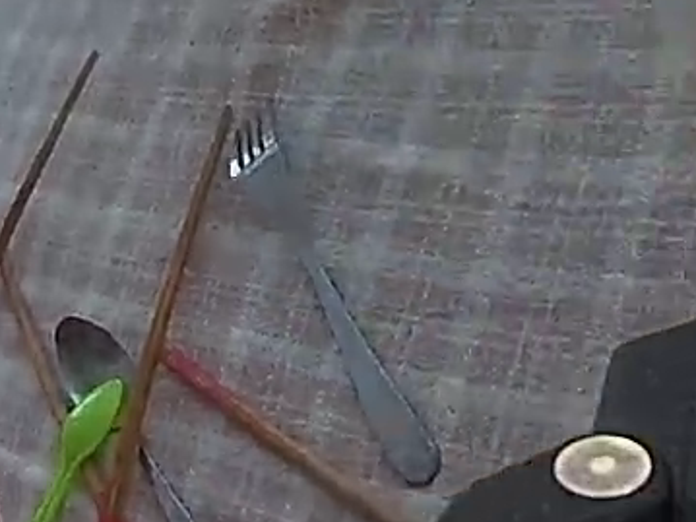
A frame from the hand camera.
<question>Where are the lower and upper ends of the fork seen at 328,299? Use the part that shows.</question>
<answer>430,483 and 237,110</answer>
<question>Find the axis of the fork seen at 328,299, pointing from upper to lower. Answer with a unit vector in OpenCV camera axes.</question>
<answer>x=0.36, y=0.68, z=-0.64</answer>
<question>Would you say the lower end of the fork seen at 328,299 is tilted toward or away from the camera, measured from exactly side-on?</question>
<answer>toward</answer>
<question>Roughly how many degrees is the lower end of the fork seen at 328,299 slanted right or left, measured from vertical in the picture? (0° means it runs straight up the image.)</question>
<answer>27 deg right</answer>
